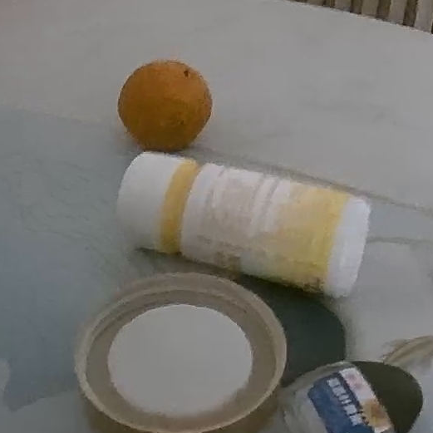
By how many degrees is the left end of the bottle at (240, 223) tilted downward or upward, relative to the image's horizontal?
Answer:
13° upward
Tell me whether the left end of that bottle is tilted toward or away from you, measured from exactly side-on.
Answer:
away from me
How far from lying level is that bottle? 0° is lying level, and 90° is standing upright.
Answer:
1°
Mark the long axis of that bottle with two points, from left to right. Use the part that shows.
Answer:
(116, 197) and (364, 253)
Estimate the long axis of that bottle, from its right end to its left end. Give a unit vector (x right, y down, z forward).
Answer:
(-0.93, -0.20, 0.31)
